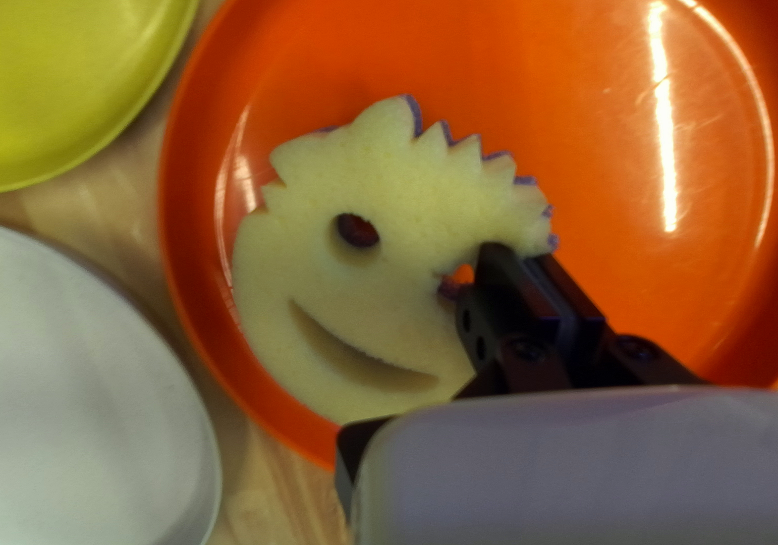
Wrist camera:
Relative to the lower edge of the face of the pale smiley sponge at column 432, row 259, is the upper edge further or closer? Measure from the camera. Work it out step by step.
Normal (right, down, forward): (-0.15, 0.37, -0.92)
Result: Closer.
